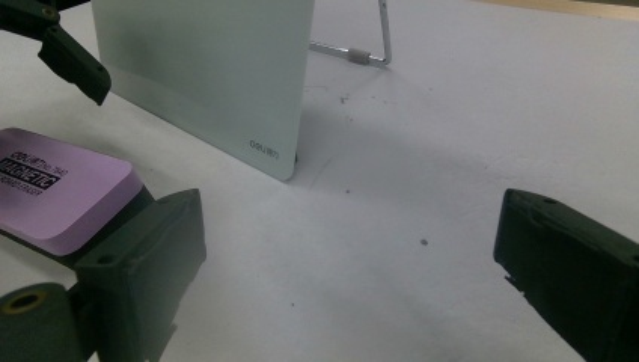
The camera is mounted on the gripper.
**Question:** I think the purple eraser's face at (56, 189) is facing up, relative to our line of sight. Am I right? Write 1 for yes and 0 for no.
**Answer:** 1

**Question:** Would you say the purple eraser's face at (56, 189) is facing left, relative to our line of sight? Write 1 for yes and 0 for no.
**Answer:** 1

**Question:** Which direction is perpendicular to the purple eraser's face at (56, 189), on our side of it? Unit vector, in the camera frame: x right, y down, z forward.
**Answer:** x=-0.09, y=-0.69, z=-0.71

